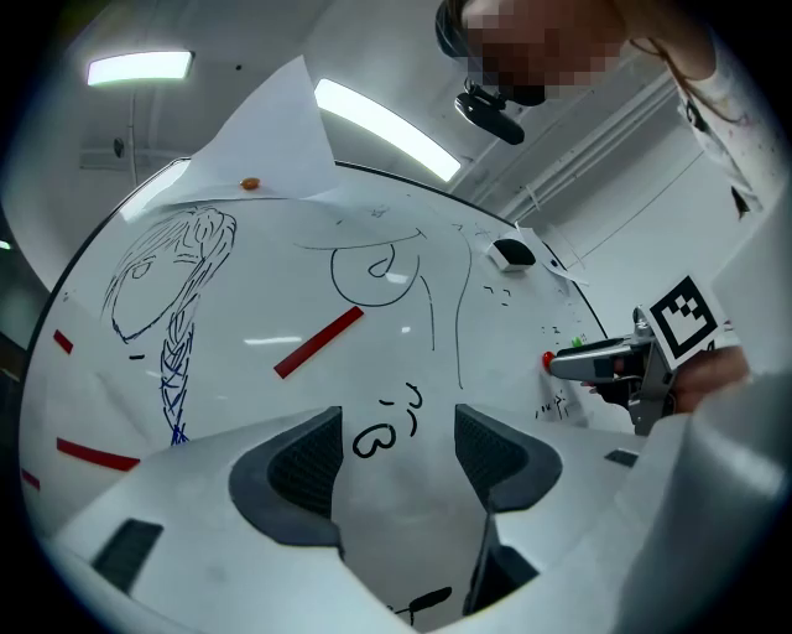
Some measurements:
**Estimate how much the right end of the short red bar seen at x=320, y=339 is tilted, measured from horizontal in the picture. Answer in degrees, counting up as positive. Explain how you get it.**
Ends: right x=361, y=309; left x=278, y=373
Result: 38

